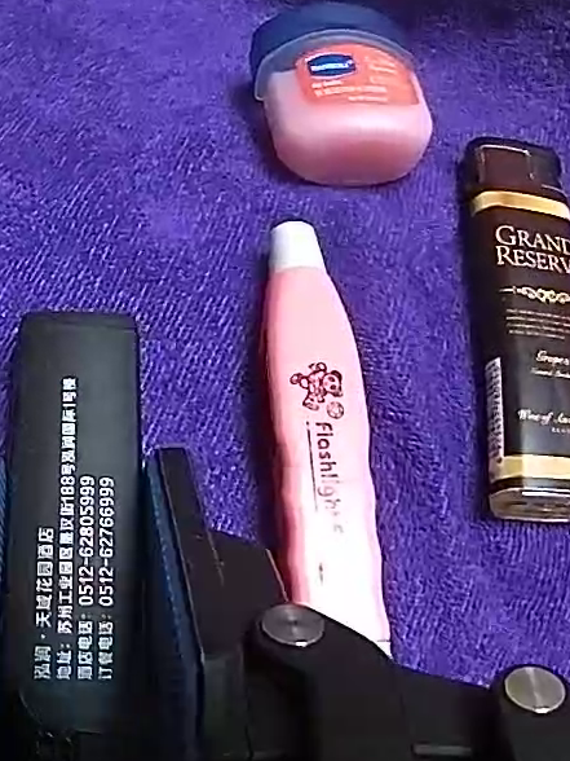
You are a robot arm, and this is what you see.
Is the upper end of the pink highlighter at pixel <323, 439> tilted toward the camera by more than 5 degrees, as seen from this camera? no
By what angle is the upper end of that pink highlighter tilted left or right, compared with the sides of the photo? 6 degrees left
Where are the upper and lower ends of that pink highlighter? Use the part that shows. <293, 221> and <341, 658>
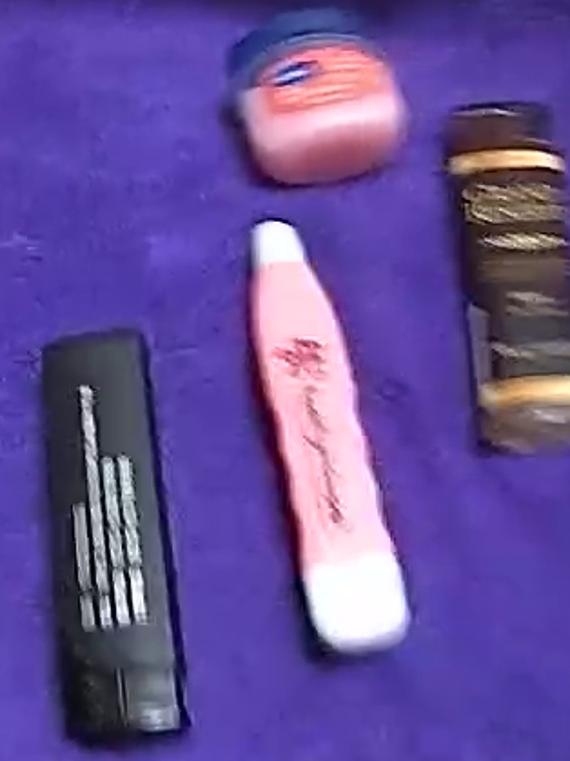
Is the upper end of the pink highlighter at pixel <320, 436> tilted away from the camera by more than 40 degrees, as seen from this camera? no
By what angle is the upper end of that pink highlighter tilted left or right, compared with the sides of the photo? 12 degrees left
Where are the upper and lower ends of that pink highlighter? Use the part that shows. <272, 219> and <364, 653>
